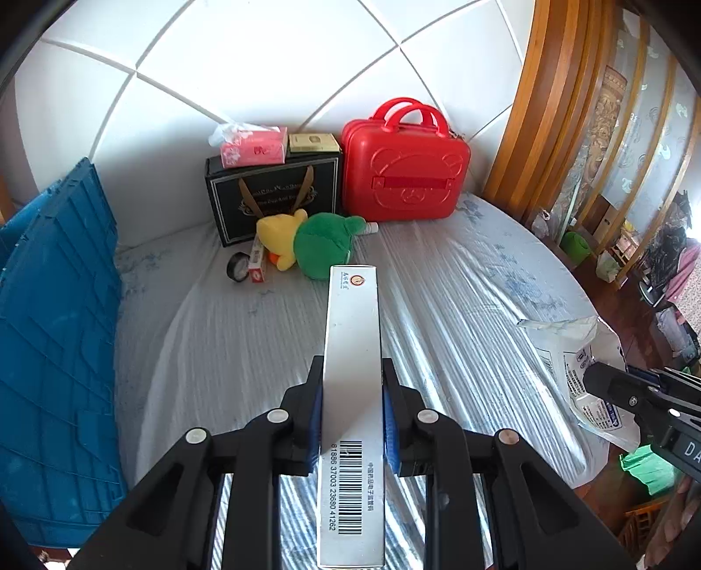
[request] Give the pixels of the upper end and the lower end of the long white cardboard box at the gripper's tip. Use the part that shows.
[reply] [351, 265] and [350, 569]
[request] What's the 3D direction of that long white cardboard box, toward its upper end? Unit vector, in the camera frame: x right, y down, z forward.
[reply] [0.00, -0.79, 0.62]
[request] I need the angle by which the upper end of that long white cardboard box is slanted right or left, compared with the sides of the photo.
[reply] 0°
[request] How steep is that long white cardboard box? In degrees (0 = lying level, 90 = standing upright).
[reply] 2°
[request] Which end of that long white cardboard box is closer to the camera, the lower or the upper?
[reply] Lower
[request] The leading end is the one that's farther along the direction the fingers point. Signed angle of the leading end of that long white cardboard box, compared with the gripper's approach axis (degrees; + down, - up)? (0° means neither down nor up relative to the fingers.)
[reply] -39
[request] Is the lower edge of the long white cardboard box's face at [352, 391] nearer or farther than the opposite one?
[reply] Nearer
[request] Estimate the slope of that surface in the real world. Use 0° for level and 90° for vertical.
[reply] 6°
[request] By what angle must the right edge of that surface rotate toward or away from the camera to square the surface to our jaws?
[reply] 0°
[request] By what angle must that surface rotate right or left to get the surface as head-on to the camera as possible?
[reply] Turn it 2° left
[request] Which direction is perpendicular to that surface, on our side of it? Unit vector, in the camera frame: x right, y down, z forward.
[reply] [0.02, -0.59, -0.81]
